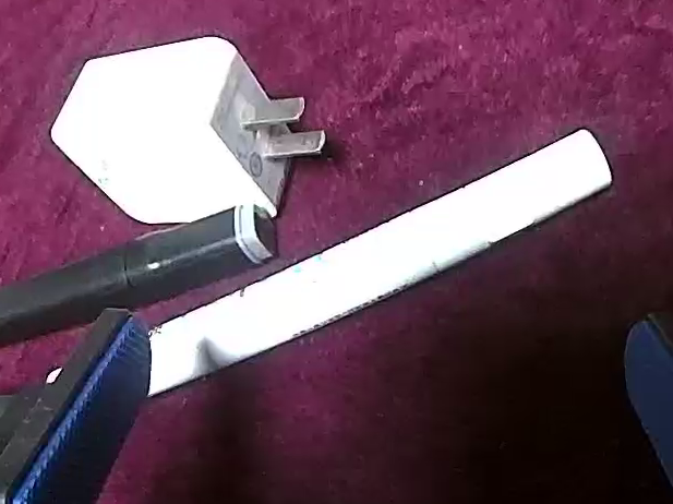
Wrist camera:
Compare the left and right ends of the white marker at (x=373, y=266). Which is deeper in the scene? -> the left end
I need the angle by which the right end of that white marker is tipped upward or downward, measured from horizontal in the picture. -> upward by 25 degrees
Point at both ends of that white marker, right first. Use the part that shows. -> (x=602, y=151) and (x=140, y=369)
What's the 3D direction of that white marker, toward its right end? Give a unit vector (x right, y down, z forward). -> (0.89, -0.42, -0.17)
